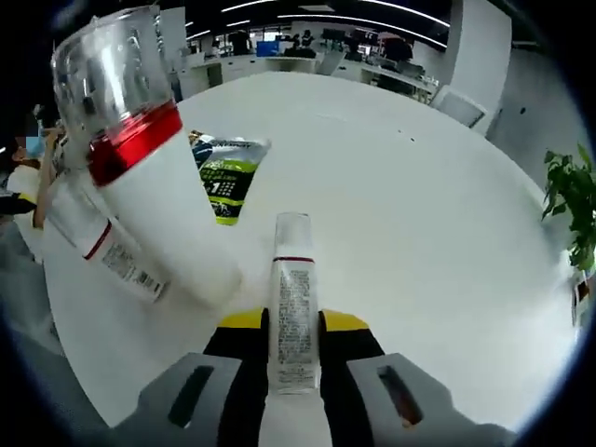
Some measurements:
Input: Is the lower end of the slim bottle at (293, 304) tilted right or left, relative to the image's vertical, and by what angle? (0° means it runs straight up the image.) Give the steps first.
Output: Ends: lower (294, 394); upper (292, 212)
Result: 1° right
